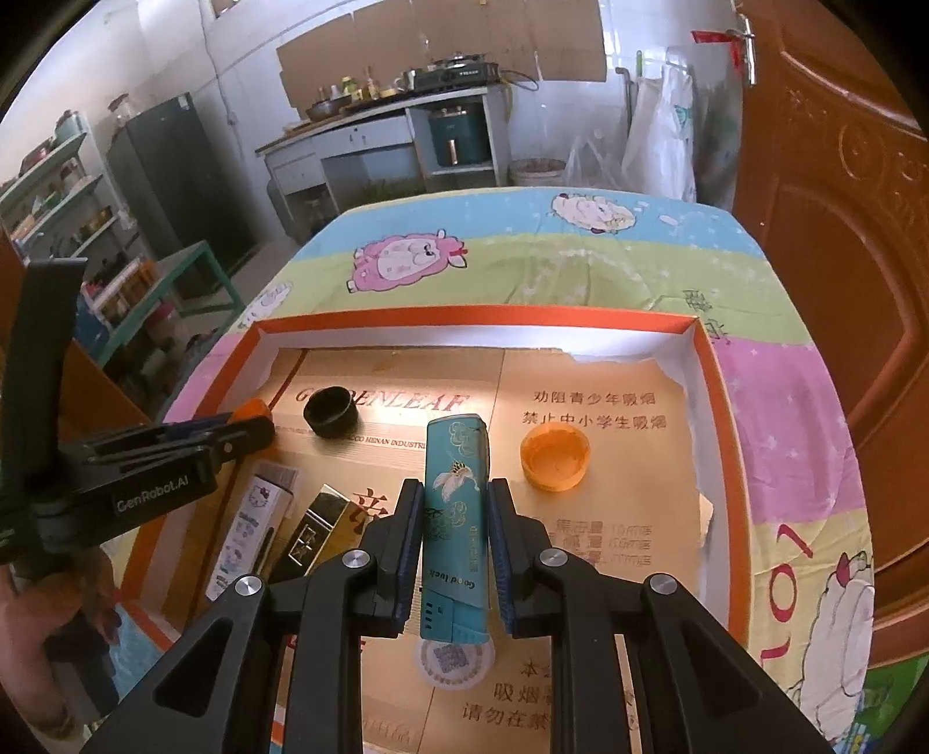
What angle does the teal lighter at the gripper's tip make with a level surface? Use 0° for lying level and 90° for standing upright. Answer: 3 degrees.
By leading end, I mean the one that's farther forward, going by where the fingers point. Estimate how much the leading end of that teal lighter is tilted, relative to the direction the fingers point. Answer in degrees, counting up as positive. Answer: 39
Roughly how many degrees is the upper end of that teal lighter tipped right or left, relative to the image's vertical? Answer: Right by 1 degree.
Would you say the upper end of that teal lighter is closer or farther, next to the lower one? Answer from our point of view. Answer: Farther.
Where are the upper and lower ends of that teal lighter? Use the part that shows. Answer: (x=458, y=414) and (x=453, y=644)
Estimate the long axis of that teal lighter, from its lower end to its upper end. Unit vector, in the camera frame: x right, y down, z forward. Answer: [0.01, -0.78, 0.63]
